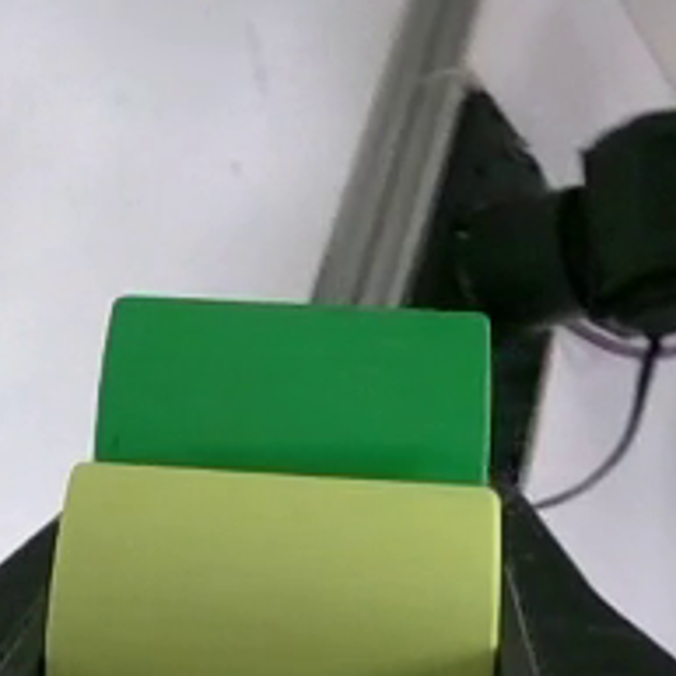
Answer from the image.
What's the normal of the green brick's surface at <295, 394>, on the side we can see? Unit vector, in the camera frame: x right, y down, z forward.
[0.00, -0.40, -0.92]
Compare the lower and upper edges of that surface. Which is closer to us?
lower
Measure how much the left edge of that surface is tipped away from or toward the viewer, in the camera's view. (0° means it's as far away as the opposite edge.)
2° away
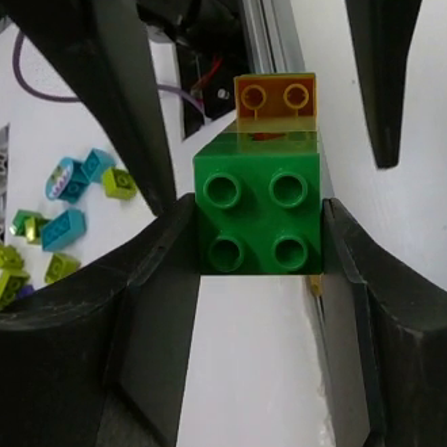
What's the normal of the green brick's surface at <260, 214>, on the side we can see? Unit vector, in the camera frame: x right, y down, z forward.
[-0.18, 0.26, -0.95]
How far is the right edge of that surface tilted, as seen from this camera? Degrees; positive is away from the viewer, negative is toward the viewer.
-7
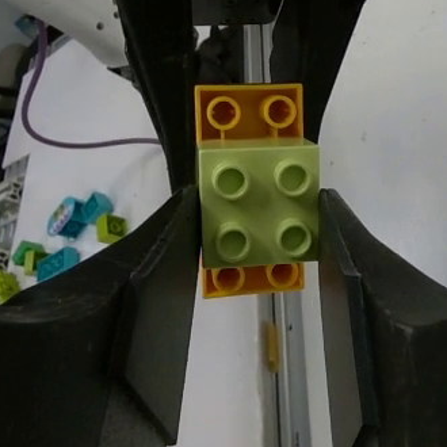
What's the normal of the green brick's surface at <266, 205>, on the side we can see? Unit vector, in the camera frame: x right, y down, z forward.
[0.01, 0.22, -0.97]
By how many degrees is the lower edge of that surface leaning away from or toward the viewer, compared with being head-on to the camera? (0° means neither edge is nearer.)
11° away
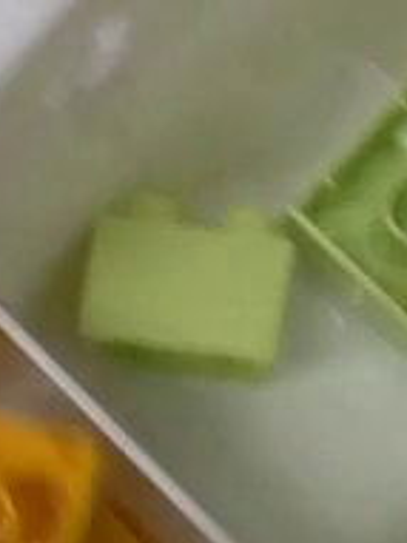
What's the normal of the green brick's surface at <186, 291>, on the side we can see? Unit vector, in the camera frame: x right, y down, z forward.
[-0.05, -0.17, -0.98]
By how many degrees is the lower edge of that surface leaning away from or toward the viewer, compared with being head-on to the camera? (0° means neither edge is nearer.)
9° toward
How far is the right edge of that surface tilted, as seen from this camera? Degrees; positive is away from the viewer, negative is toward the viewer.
-4
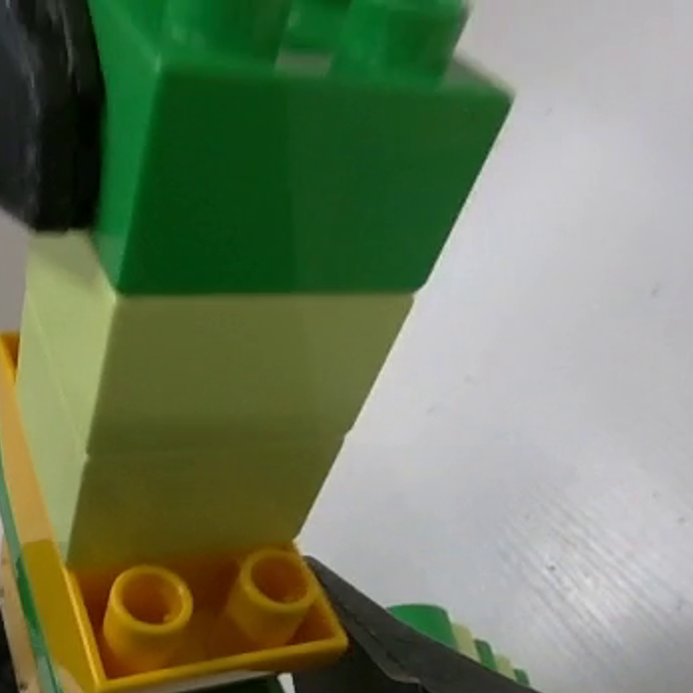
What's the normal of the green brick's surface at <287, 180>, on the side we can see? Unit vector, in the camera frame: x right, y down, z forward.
[0.44, 0.58, -0.69]
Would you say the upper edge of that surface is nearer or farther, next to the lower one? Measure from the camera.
nearer
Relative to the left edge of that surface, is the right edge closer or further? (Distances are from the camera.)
further
